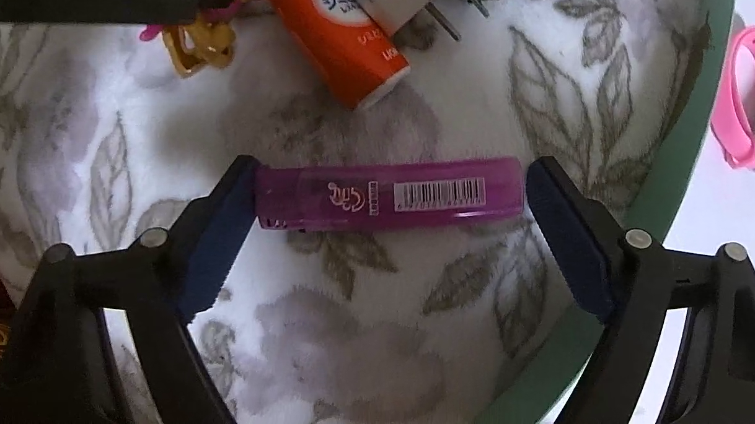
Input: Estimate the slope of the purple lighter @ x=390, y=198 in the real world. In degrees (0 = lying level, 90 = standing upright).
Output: 2°
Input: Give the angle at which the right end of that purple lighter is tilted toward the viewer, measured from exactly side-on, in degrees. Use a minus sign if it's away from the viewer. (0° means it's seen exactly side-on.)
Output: 0
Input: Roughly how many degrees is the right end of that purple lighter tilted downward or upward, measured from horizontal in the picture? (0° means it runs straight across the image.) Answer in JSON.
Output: {"direction": "up", "degrees": 4}
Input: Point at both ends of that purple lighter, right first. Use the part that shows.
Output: x=524, y=183 and x=255, y=201
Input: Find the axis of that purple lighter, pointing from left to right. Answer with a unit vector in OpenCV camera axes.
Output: [1.00, -0.06, -0.03]
